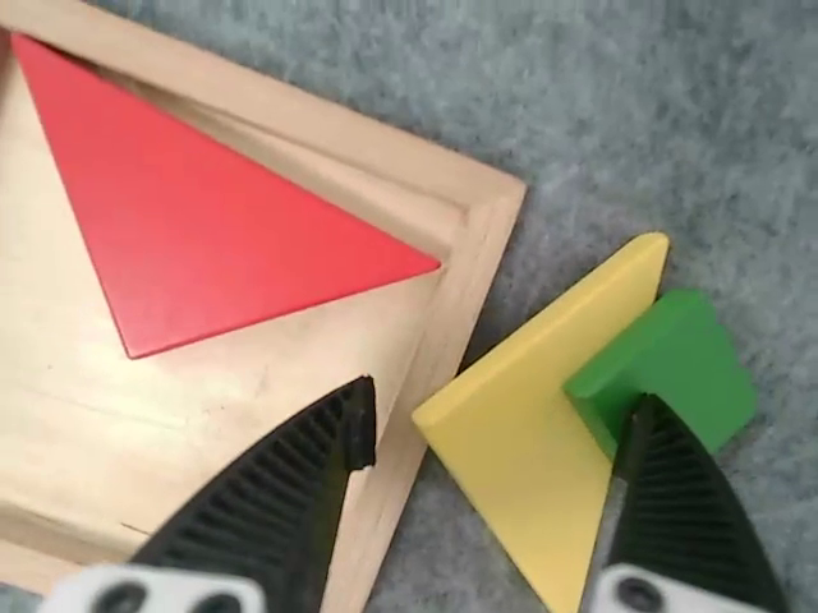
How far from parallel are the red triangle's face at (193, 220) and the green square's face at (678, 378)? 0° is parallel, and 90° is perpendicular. 17 degrees
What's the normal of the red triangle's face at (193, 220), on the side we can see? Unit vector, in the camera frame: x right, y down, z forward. [0.00, 0.12, -0.99]
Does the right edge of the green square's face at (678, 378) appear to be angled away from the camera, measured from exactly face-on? yes
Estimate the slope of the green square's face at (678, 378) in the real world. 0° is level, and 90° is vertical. 16 degrees
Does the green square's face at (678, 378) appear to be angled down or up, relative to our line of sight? down
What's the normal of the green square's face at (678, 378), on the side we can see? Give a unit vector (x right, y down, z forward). [0.28, 0.20, -0.94]
